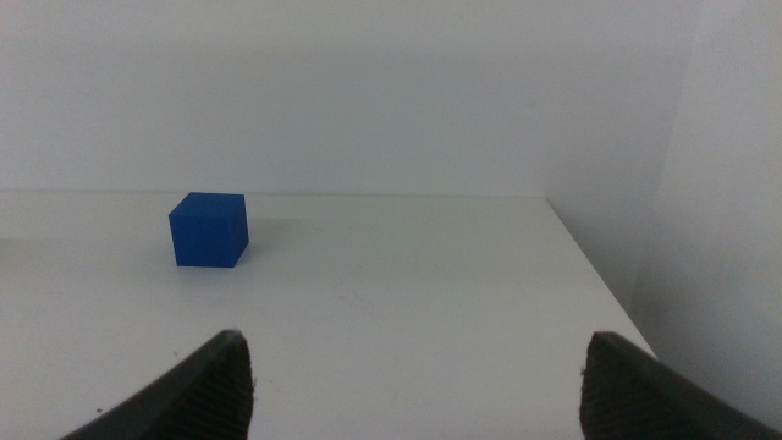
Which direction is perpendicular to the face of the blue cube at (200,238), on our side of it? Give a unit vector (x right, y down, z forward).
x=0.00, y=0.46, z=-0.89
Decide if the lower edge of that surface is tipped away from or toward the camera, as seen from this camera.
Away from the camera
